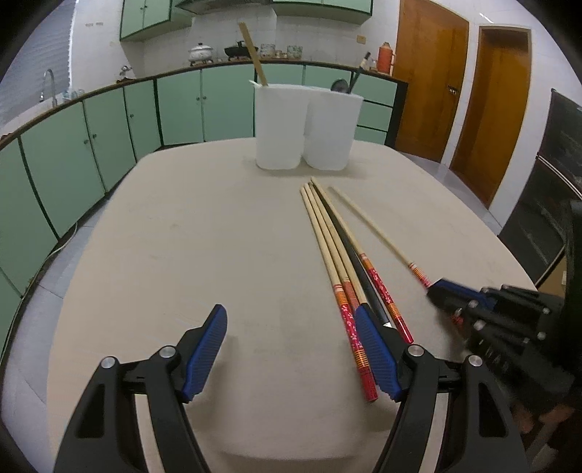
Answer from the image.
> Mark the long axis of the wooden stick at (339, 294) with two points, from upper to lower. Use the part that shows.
(301, 188) and (372, 401)
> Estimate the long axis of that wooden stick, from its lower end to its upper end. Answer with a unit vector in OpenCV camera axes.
x=-0.14, y=-0.65, z=0.75
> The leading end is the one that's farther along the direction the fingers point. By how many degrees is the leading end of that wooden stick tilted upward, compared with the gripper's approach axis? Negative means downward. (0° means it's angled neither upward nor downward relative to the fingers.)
29
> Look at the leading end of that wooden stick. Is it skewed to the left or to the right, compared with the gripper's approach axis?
Left
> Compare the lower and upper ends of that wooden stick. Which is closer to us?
Lower
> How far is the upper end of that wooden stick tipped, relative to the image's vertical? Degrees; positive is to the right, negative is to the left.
-18
